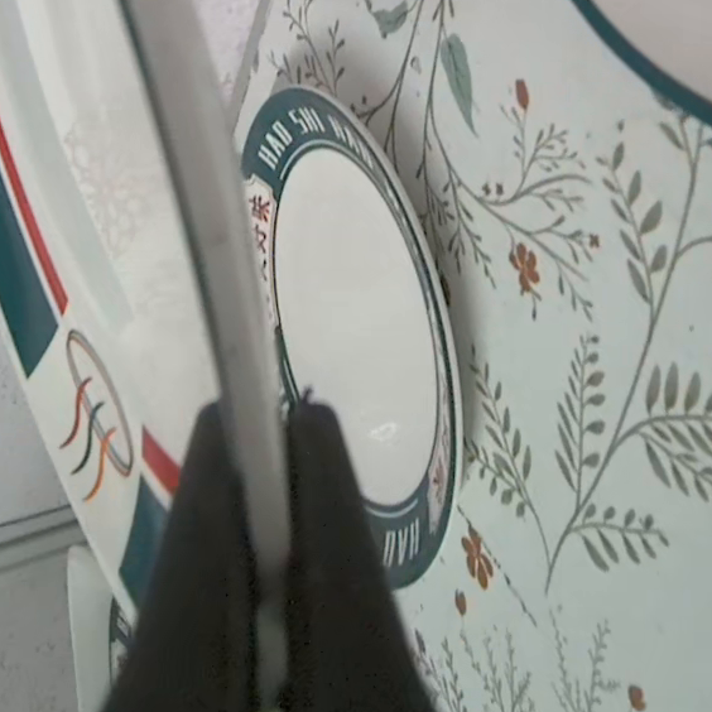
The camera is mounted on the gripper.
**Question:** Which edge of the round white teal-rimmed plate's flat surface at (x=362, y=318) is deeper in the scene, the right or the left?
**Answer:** The left edge.

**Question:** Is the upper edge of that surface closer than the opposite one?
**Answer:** Yes.

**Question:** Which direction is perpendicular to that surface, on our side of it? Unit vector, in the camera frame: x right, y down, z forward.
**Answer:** x=-0.86, y=0.24, z=-0.45

